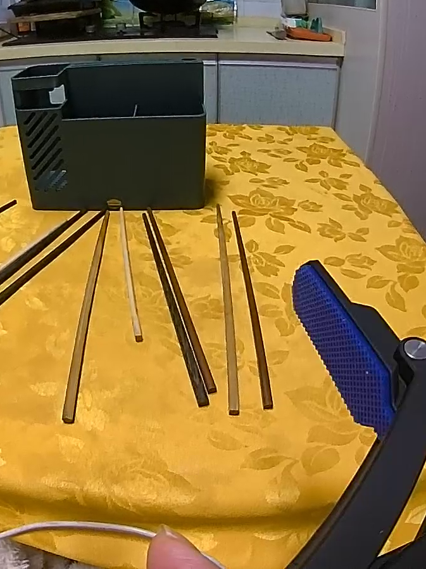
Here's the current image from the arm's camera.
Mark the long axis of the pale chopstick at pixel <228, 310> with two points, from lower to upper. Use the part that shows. <233, 415> and <218, 204>
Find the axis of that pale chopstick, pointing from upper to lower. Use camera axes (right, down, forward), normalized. (0.04, 0.67, -0.74)
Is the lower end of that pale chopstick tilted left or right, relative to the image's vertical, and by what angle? 4 degrees right
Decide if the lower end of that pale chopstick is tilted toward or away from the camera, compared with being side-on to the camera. Toward the camera
